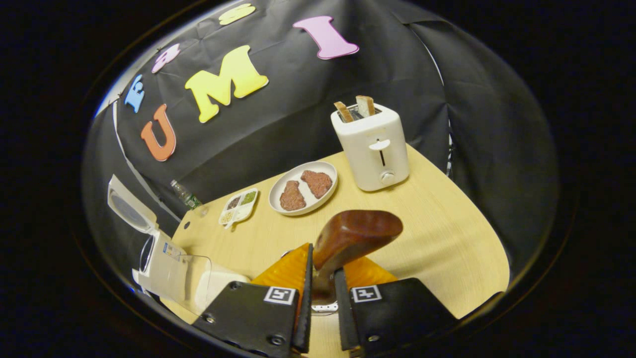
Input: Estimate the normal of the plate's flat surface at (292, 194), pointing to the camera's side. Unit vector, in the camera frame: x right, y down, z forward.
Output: (-0.39, -0.72, -0.58)
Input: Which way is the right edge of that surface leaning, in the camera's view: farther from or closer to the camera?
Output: Closer
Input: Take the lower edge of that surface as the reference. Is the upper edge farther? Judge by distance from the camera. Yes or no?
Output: Yes
